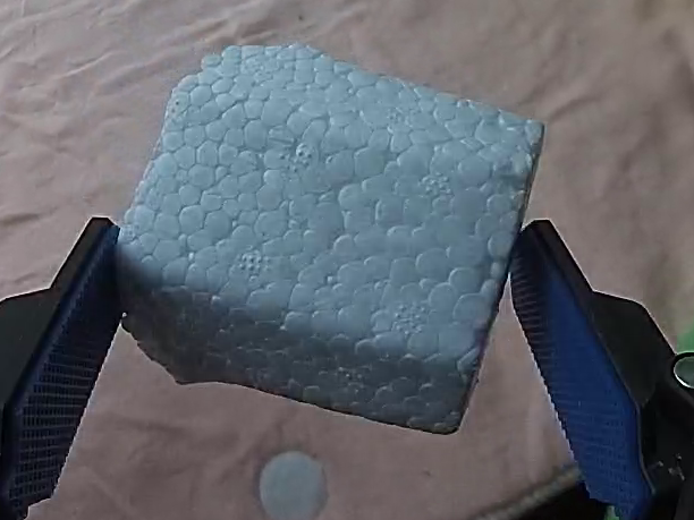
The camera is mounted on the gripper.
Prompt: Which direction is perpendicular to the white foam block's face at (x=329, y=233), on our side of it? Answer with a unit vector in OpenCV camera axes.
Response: x=-0.11, y=-0.18, z=-0.98

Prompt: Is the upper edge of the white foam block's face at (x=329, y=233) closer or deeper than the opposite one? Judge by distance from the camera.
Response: Deeper.

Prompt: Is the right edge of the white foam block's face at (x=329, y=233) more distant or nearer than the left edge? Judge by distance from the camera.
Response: Nearer.

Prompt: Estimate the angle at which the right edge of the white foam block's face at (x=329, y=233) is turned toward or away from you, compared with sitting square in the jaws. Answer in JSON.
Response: {"direction": "toward", "degrees": 9}

